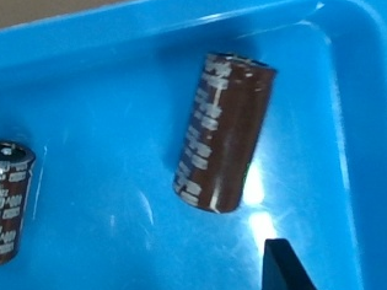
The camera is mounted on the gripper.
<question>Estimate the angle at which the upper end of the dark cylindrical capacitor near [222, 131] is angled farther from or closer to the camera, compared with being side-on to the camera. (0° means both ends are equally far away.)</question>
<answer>14° closer</answer>
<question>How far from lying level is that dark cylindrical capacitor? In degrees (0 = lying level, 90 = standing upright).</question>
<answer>0°</answer>
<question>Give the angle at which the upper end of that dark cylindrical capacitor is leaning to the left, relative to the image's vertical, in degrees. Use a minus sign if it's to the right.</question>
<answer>-16</answer>
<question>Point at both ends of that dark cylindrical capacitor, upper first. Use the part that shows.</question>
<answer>[243, 56] and [200, 208]</answer>
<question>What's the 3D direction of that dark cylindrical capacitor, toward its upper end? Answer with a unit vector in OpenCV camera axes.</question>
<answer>x=0.26, y=-0.93, z=-0.27</answer>
